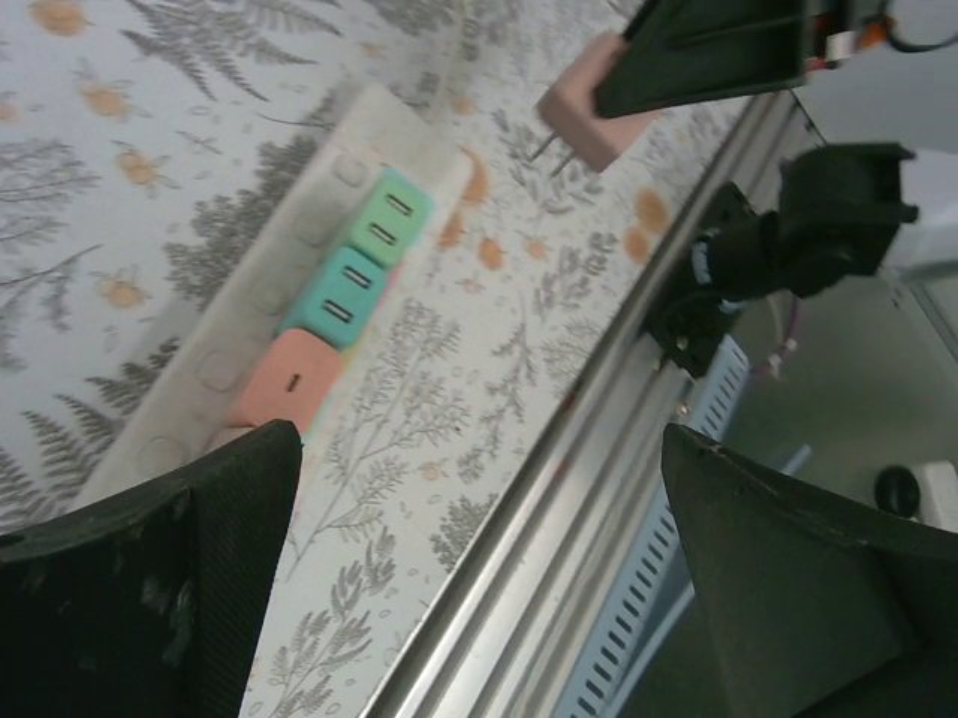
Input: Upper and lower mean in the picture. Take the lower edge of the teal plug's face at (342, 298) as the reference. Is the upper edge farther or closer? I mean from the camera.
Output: Farther.
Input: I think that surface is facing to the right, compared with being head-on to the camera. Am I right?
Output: Yes.
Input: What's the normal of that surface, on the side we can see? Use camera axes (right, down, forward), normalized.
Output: [0.52, -0.21, -0.83]
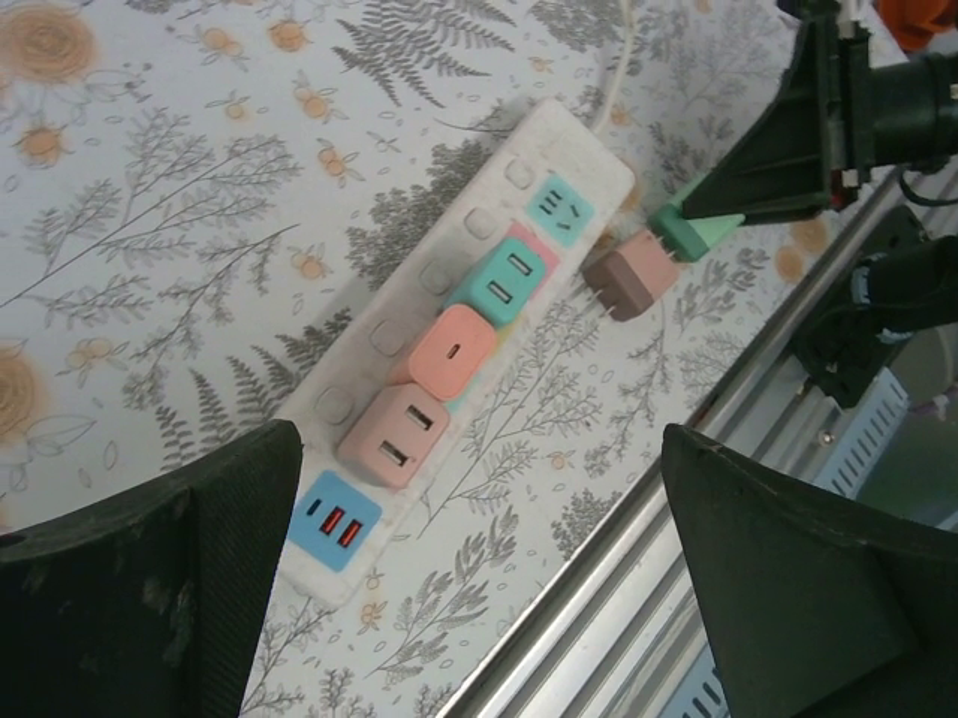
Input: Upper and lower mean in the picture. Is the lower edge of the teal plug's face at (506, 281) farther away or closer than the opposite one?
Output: Closer.
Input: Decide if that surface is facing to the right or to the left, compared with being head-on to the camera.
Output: To the right.
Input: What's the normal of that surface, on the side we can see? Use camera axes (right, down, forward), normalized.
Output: [0.39, -0.18, -0.90]
